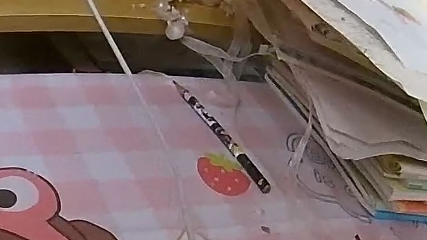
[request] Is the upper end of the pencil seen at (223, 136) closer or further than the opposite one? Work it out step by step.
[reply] Ends: upper (174, 82); lower (268, 192)
Axis, lower to upper (right, down, forward): x=-0.53, y=-0.55, z=0.64
Result: Further.
